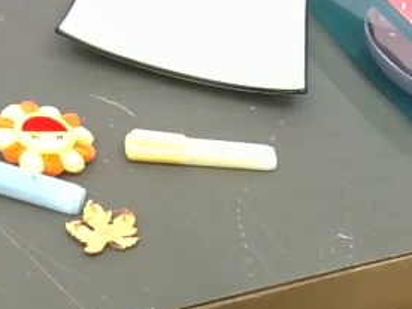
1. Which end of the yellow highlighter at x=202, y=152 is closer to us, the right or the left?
the left end
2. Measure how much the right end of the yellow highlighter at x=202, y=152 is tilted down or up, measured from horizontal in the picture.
6 deg down
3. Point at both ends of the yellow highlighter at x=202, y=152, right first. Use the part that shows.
x=277, y=159 and x=124, y=144
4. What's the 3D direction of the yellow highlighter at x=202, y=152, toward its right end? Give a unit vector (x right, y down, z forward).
[0.98, 0.07, 0.19]
